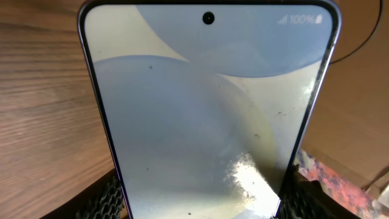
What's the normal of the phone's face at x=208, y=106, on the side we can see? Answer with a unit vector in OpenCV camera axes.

[-0.05, 0.48, -0.88]

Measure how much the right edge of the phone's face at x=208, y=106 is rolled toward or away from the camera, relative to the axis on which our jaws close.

2 degrees toward

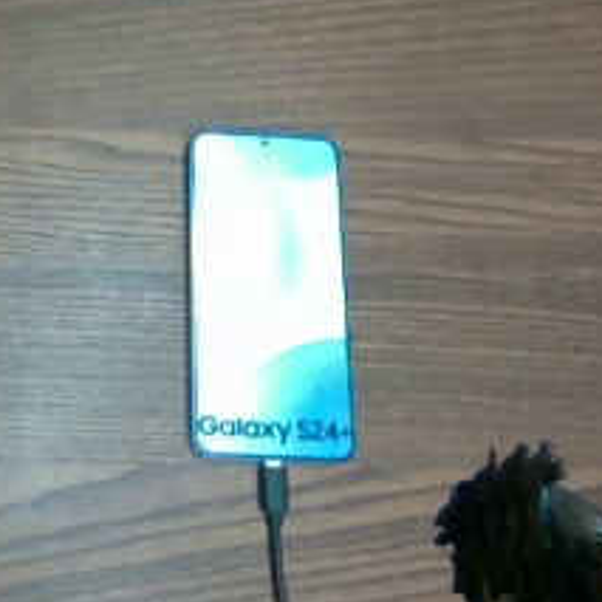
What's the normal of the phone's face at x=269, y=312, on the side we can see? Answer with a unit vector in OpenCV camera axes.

[0.33, -0.17, -0.93]

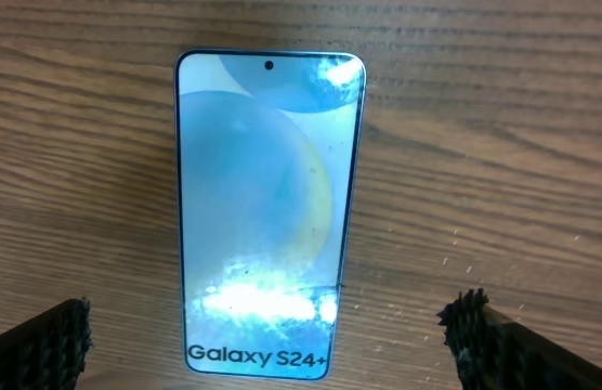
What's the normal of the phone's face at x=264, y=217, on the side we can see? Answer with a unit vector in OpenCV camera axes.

[0.05, 0.29, -0.96]

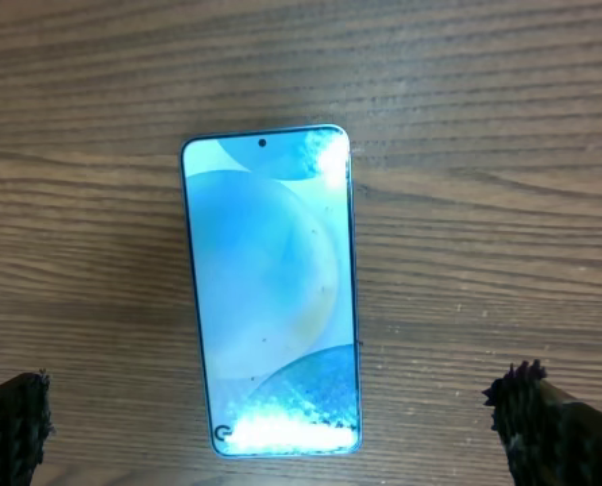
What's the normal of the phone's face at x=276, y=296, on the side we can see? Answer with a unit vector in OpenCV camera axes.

[0.03, 0.17, -0.99]

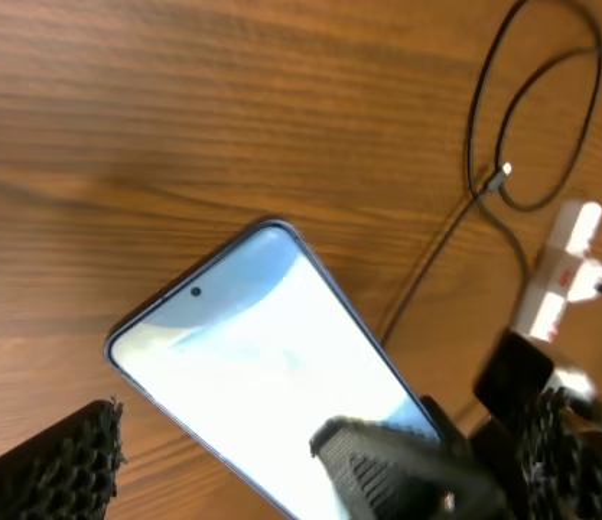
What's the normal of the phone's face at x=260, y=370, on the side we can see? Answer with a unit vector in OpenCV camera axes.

[0.28, 0.34, -0.90]

